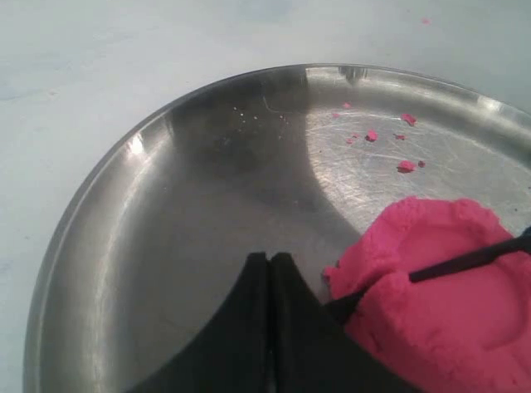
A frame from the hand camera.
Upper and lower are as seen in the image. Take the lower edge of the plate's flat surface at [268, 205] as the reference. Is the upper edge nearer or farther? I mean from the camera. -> farther
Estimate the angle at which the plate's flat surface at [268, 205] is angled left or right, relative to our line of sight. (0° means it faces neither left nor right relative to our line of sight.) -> 10 degrees right
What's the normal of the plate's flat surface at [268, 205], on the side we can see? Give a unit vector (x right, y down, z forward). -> x=0.14, y=-0.61, z=-0.78
